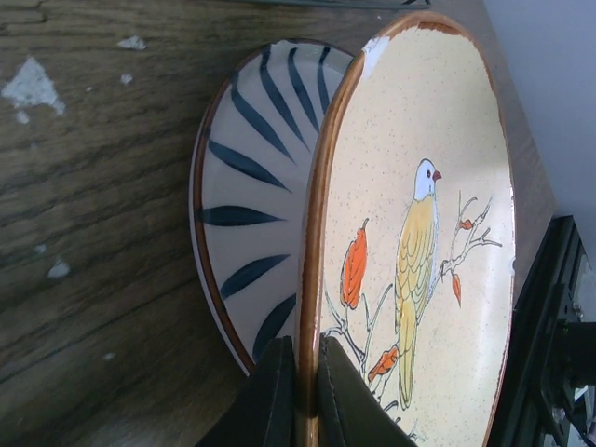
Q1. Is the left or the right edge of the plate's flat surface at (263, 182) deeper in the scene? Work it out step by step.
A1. Normal (right, down, forward): x=0.62, y=-0.19, z=-0.76
Result: Right

